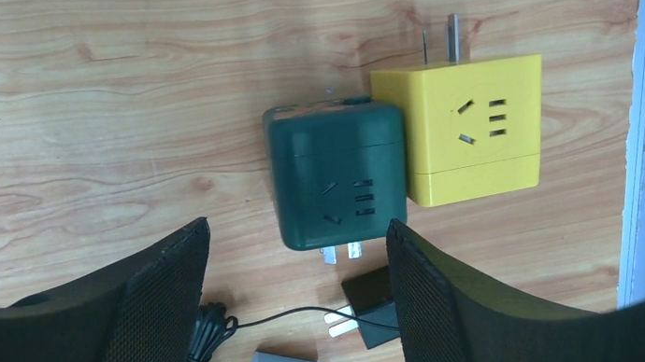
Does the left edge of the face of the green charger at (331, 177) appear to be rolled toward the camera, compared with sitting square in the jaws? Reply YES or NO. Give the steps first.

Normal (right, down, forward): x=0.17, y=0.25, z=-0.95
Line between the fingertips: x=1.00, y=0.00, z=0.02
Result: YES

